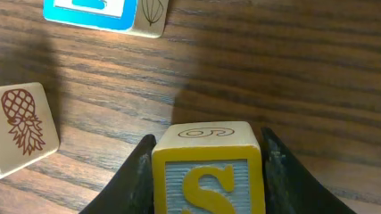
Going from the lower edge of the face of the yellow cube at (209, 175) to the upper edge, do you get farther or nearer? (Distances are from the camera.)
Nearer

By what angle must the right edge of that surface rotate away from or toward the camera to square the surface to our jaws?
Turn it away from the camera by 2°

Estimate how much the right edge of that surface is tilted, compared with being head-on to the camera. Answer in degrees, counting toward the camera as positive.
0

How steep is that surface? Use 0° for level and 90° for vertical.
7°

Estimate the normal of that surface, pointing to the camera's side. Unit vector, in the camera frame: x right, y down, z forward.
(-0.07, 0.15, -0.99)

